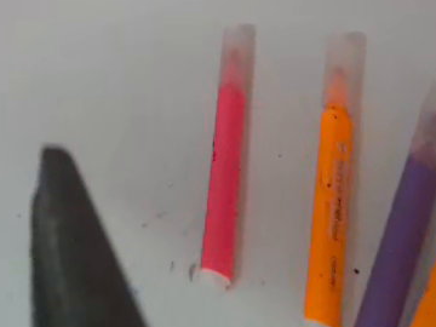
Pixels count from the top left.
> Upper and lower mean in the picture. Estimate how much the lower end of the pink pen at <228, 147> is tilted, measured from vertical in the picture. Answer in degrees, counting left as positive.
5
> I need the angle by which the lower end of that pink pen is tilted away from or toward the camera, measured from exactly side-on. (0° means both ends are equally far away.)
25° toward.
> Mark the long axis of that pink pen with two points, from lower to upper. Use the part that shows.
<216, 284> and <239, 23>
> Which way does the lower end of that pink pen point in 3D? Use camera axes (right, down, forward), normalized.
x=-0.16, y=0.90, z=-0.41
